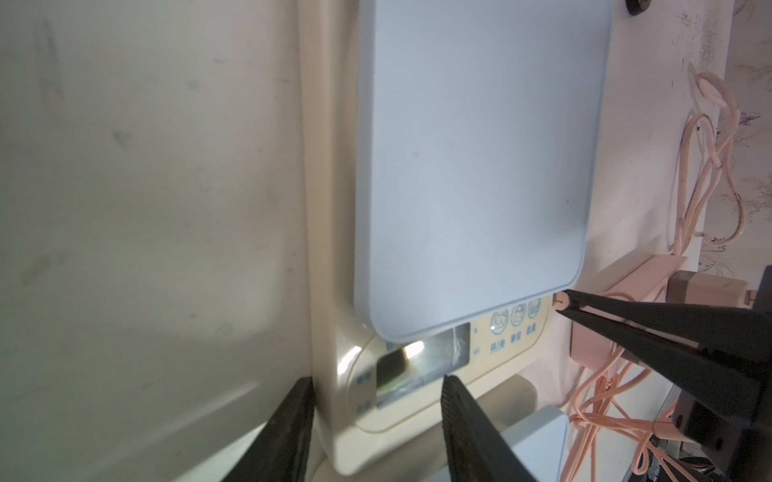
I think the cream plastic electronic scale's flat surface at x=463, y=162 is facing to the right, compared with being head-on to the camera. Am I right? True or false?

True

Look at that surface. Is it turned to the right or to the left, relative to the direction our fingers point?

To the right

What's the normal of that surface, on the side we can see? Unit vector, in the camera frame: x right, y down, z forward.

[0.53, 0.15, -0.84]

